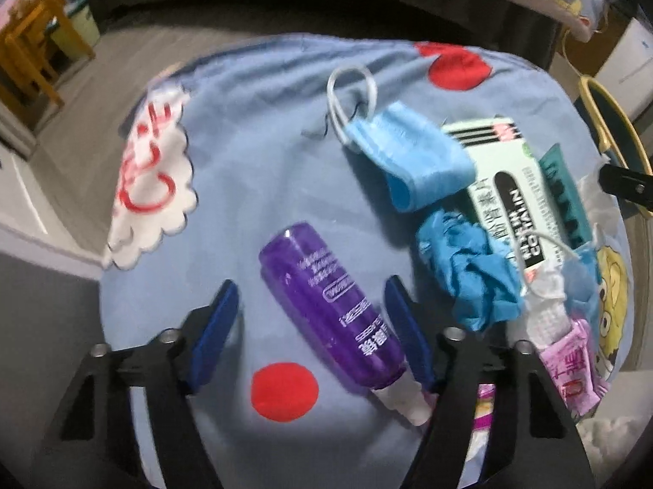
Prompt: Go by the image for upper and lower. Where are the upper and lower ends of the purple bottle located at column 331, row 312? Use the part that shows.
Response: column 277, row 234 and column 387, row 387

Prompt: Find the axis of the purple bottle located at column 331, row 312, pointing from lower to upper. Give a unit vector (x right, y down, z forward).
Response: (-0.57, -0.81, 0.13)

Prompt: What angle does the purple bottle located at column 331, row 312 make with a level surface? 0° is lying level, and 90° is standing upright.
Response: 2 degrees

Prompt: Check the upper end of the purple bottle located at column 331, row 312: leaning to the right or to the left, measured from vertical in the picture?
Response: left

